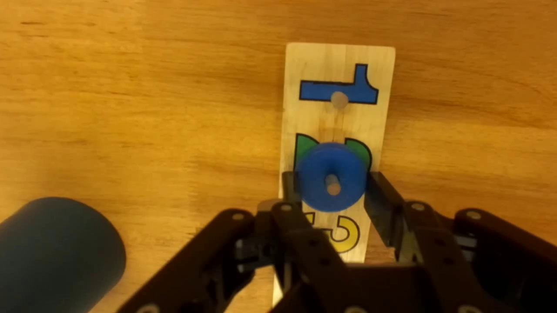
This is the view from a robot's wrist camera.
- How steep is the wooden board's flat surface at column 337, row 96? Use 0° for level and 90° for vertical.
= 2 deg
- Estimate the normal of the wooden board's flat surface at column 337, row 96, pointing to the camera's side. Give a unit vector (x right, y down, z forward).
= x=-0.05, y=0.27, z=-0.96
